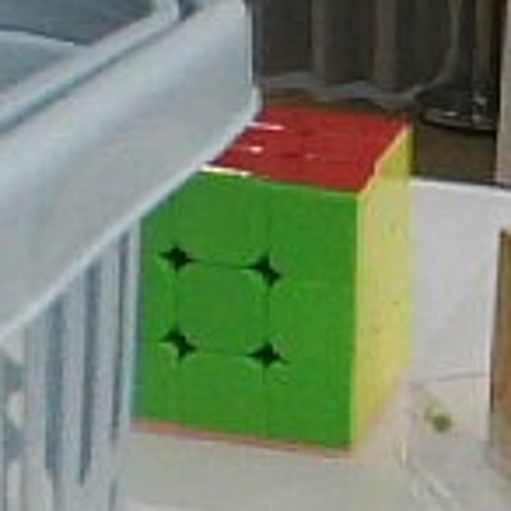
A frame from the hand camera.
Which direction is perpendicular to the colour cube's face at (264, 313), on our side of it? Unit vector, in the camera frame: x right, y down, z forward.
x=-0.25, y=0.30, z=-0.92
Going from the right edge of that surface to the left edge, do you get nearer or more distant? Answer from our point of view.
More distant
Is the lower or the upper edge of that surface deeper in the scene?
Lower
